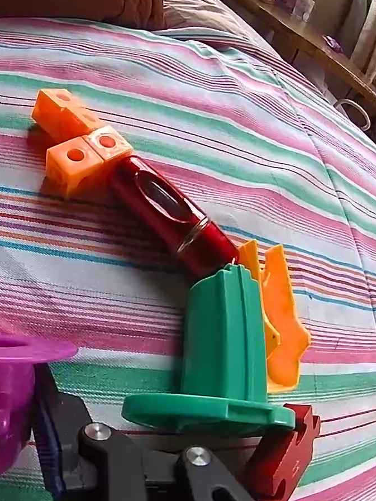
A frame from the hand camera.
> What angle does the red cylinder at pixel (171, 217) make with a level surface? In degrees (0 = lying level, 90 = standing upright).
2 degrees
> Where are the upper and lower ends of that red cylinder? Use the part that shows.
(116, 165) and (223, 274)
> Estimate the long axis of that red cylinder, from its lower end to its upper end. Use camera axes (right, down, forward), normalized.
[-0.70, -0.71, 0.07]
